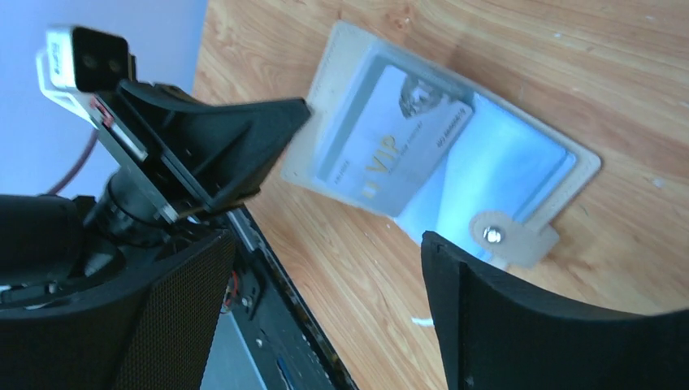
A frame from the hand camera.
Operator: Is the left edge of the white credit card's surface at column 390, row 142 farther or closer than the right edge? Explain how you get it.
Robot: Normal (right, down, forward): (0.13, 0.61, -0.78)
Result: closer
